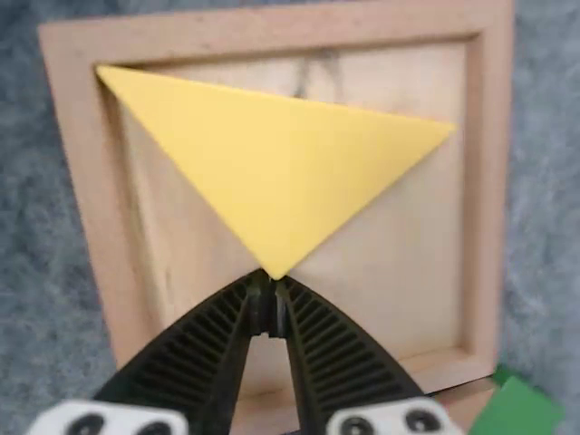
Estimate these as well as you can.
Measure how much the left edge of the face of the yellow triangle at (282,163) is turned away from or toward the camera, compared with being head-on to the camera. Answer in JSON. {"direction": "toward", "degrees": 10}
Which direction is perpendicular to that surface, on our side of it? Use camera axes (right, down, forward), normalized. (0.19, 0.23, -0.96)
